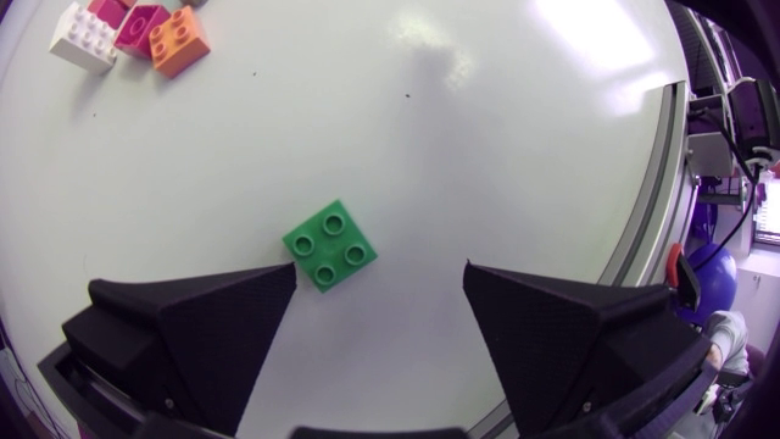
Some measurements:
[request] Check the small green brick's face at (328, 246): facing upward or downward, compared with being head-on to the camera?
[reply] Downward
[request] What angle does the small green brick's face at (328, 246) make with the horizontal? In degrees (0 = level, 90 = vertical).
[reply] 2 degrees
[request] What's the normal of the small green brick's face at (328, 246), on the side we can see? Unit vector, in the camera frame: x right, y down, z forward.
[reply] [0.12, 0.12, -0.99]
